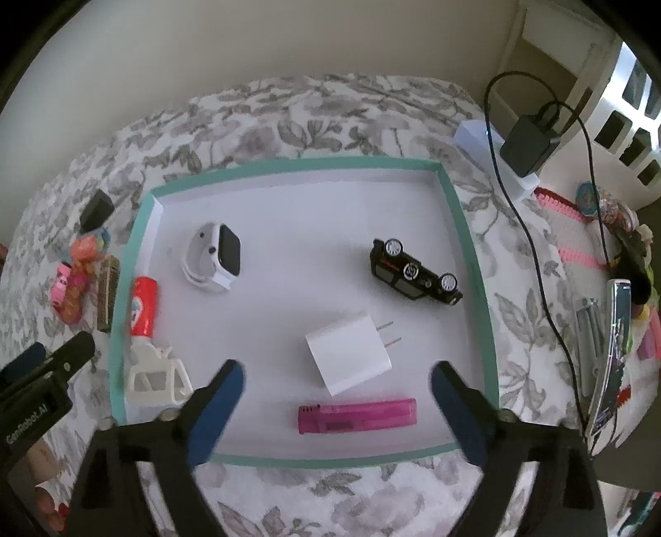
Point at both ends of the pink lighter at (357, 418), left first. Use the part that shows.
(297, 421) and (417, 410)
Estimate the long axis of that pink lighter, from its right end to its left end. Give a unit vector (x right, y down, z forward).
[-1.00, 0.09, 0.03]
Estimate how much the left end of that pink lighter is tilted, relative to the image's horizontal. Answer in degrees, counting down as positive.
5
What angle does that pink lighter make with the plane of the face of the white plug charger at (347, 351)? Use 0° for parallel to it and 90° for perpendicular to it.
4°.
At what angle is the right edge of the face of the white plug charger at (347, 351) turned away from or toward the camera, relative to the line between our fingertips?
1° away.
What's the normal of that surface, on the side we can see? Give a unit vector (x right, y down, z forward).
[0.01, -0.38, -0.93]
